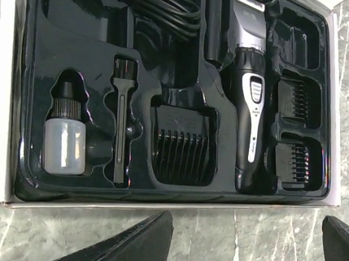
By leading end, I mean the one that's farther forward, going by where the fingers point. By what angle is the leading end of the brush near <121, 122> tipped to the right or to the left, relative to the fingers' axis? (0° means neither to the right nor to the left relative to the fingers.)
right by 1 degree
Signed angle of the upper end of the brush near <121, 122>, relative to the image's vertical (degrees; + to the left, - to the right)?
-3
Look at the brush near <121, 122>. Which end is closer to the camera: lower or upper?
lower
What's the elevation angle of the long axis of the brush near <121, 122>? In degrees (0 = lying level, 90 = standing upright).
1 degree
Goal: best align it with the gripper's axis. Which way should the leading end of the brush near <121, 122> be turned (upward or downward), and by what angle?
turn it down by 36 degrees
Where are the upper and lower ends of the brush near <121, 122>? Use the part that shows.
<125, 58> and <118, 183>
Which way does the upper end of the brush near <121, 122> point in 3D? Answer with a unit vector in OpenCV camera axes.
x=0.06, y=-0.97, z=0.22
